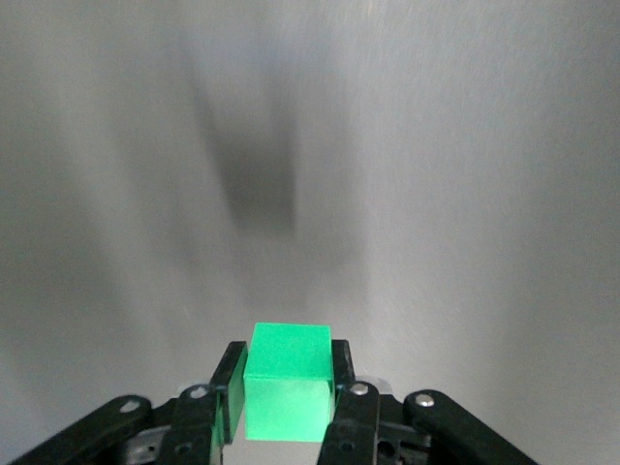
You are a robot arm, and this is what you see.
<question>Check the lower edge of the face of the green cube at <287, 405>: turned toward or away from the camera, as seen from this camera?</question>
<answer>away</answer>
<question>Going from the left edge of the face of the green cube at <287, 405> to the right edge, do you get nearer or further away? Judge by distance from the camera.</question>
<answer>nearer</answer>
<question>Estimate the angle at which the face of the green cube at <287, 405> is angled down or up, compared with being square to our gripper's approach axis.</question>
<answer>down by 16 deg</answer>
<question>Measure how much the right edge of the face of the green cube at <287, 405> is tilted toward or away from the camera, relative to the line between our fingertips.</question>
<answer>toward by 6 deg</answer>
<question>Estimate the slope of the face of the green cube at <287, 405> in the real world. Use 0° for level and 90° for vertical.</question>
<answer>6 deg</answer>
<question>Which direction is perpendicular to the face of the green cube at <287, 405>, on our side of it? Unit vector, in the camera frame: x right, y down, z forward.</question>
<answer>x=-0.12, y=0.34, z=-0.93</answer>
